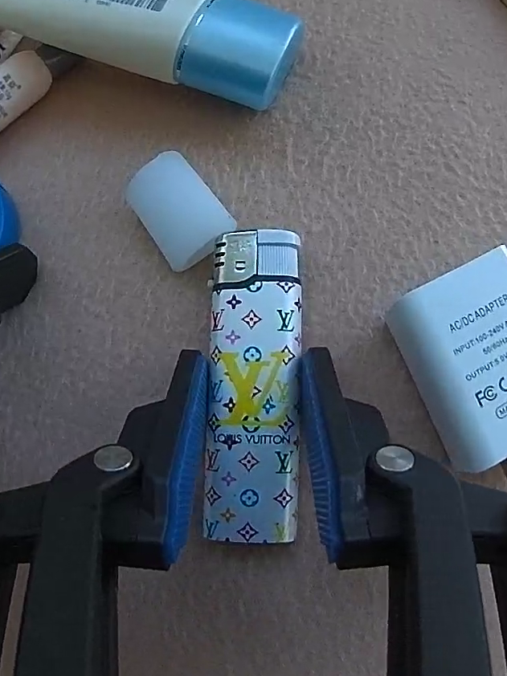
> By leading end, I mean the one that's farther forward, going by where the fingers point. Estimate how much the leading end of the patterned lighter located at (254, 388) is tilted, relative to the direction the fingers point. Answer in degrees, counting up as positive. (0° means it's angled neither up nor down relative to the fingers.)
54
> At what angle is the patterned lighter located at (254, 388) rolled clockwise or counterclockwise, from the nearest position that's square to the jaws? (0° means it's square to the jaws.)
Clockwise by 3°.
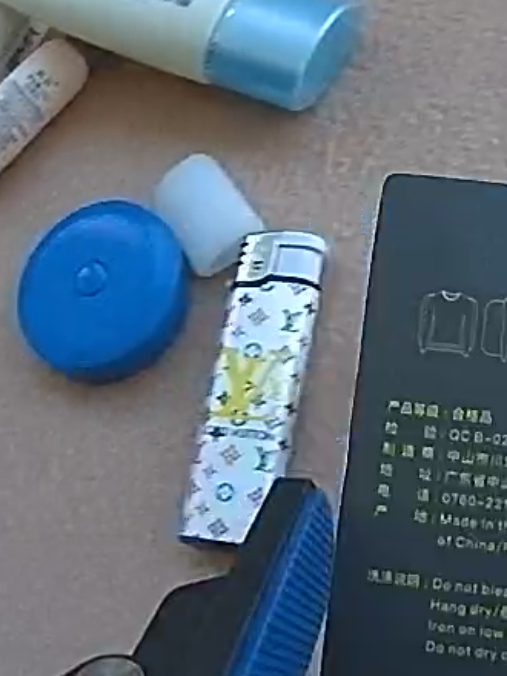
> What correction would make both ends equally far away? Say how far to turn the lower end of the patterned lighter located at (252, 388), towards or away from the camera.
Turn it away from the camera by 17°.
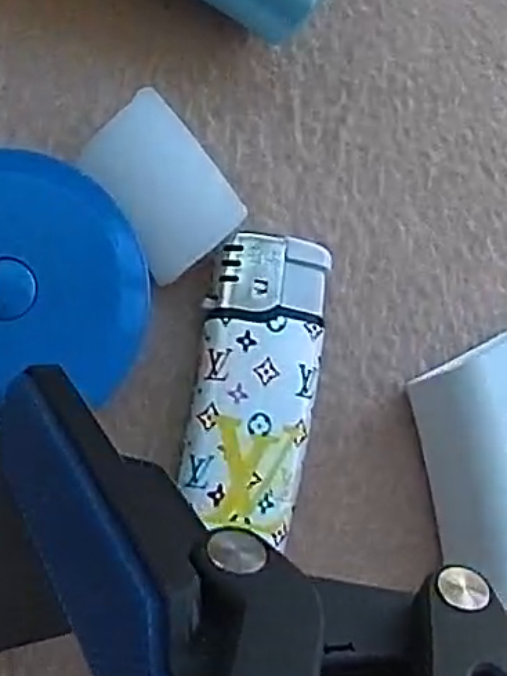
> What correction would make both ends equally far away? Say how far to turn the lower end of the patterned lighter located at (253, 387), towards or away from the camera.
Turn it away from the camera by 10°.
